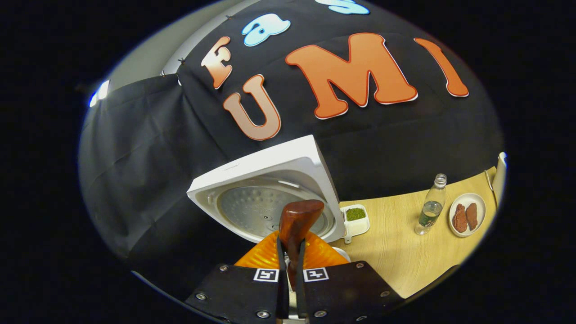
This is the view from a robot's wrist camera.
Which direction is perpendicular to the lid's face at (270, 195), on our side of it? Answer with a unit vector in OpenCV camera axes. (-0.16, 0.56, -0.82)
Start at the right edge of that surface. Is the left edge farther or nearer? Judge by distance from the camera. farther
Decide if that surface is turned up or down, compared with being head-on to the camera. down
